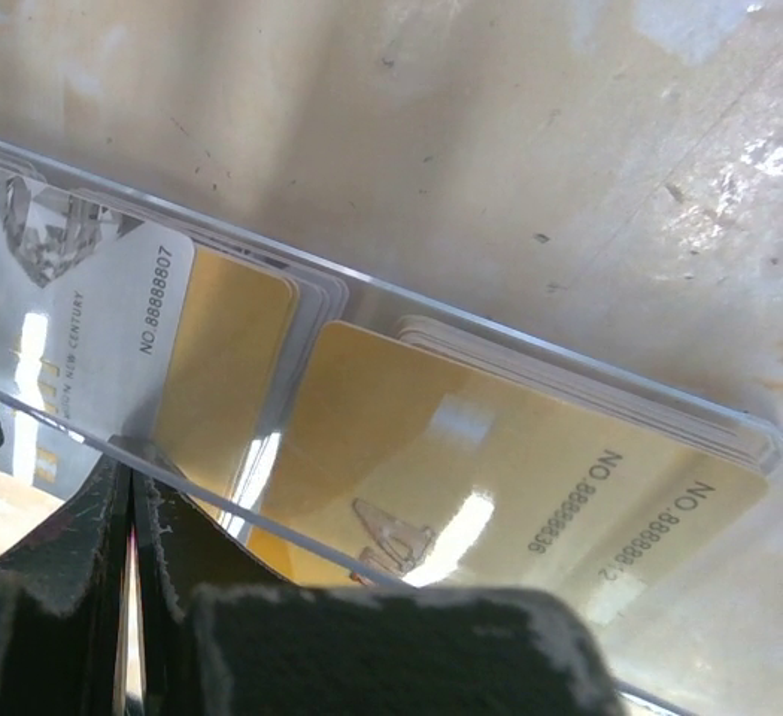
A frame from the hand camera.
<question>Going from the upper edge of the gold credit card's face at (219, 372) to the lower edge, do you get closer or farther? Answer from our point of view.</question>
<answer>farther</answer>
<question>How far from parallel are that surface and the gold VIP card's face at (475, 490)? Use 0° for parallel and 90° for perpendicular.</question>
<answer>4°</answer>
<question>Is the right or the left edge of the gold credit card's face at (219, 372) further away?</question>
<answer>the left edge</answer>
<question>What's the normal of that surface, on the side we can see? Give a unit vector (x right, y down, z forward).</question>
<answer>[-0.08, 0.41, -0.91]</answer>
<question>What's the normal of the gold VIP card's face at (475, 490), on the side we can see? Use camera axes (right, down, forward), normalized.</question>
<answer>[-0.10, 0.47, -0.88]</answer>
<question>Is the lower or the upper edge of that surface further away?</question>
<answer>the lower edge</answer>
